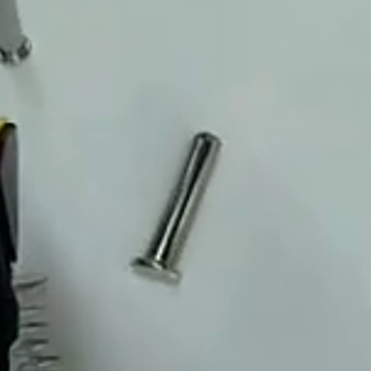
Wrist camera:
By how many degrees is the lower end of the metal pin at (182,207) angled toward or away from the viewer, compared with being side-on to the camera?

Toward the viewer by 18 deg

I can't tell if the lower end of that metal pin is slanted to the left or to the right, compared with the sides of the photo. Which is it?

To the left

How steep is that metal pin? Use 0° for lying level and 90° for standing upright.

2 deg

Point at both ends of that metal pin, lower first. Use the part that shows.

(152,278) and (210,134)

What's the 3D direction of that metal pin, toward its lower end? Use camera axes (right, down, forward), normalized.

(-0.33, 0.88, -0.34)

